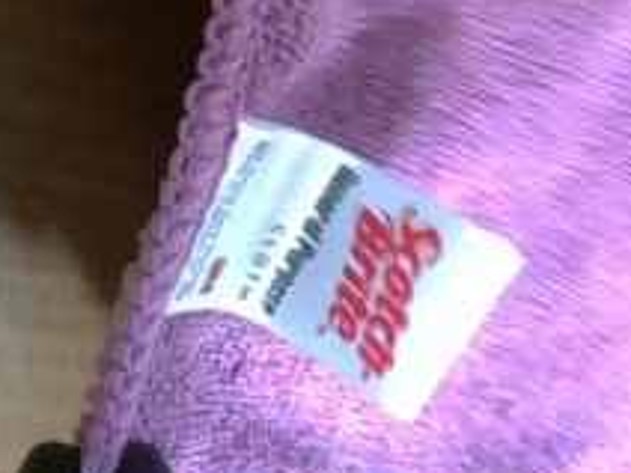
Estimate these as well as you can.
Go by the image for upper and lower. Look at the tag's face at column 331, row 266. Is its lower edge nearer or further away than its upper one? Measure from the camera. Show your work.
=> Normal (right, down, forward): [0.29, 0.40, -0.87]
Result: Further away
